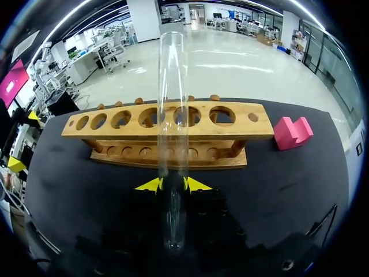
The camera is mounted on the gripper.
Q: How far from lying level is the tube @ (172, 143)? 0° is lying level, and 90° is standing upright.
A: 34°.
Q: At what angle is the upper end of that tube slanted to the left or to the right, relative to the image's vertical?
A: 0°.
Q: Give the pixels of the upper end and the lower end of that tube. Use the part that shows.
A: (173, 32) and (174, 254)
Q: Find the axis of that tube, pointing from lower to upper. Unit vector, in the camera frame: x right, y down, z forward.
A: [0.00, -1.00, -0.03]
